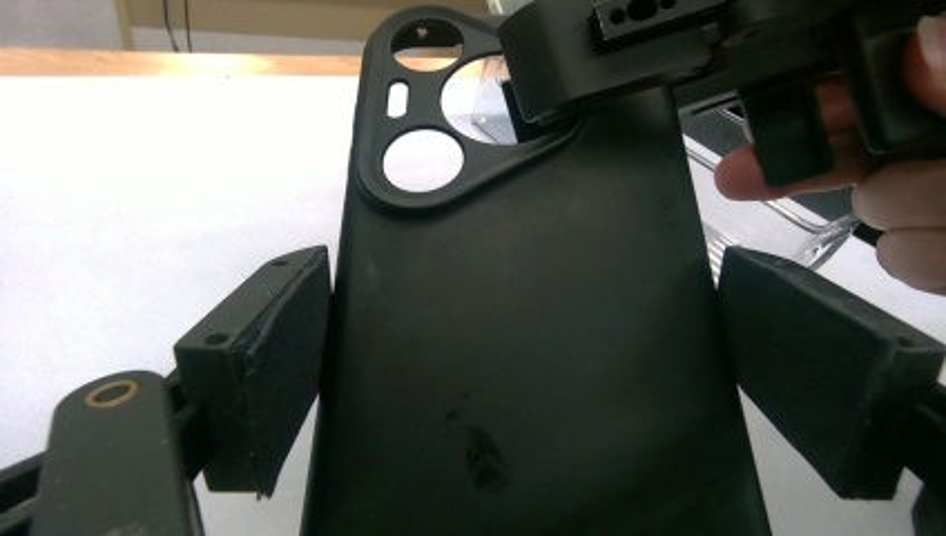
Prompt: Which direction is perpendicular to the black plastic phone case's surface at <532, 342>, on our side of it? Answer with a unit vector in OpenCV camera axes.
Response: (-0.03, -0.31, -0.95)

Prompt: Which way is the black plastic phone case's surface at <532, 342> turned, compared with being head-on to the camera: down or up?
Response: Up.

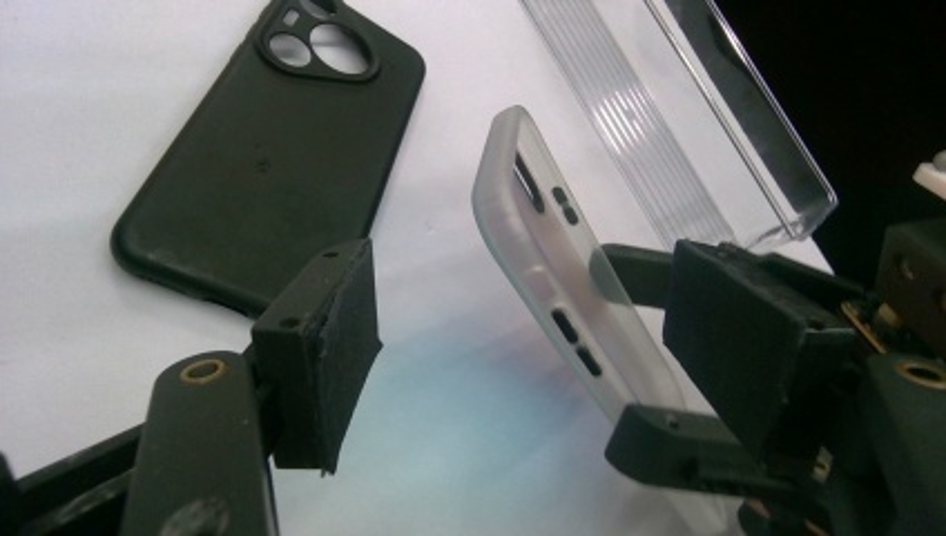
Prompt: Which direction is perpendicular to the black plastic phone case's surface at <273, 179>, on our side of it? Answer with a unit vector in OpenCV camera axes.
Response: (0.52, -0.35, -0.77)

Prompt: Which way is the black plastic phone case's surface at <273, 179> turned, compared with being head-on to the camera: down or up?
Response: Up.

